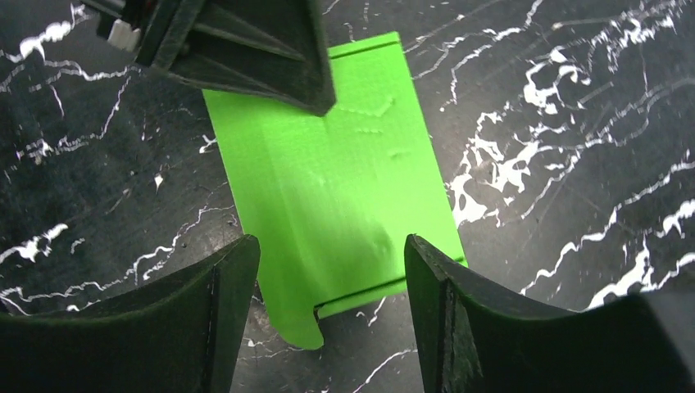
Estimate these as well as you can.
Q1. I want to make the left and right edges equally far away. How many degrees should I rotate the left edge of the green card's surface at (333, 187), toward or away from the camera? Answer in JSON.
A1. {"turn": "away", "degrees": 2}

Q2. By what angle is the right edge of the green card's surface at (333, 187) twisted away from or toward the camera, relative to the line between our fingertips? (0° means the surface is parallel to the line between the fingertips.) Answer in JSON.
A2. {"direction": "away", "degrees": 3}

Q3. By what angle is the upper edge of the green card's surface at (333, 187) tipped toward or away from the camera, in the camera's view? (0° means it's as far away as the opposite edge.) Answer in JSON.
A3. {"direction": "away", "degrees": 4}

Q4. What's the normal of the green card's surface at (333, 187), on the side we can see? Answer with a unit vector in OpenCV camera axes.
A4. x=0.07, y=-0.05, z=-1.00

